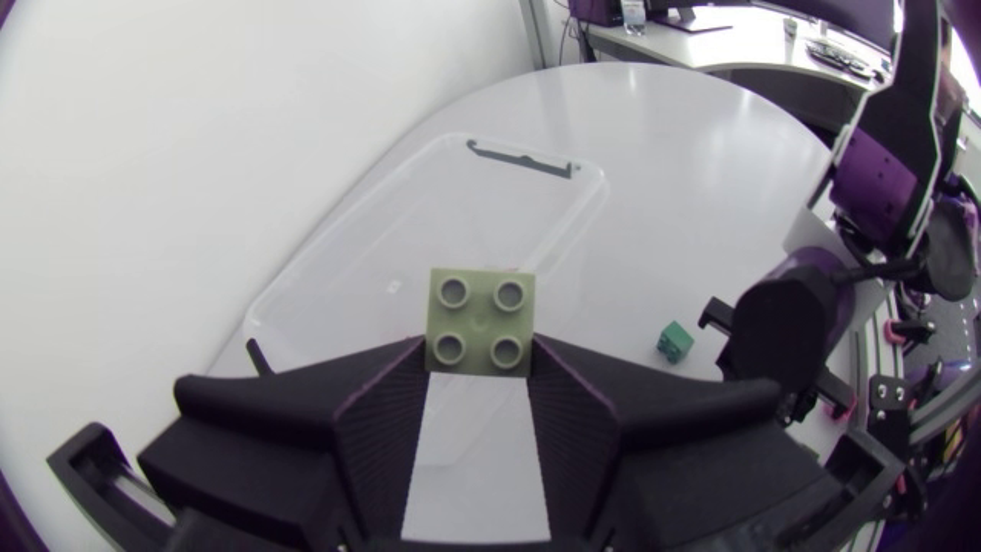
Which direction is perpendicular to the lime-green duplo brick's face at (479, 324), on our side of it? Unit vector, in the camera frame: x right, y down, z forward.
(0.01, -0.09, -1.00)

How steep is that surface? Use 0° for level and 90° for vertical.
35 degrees

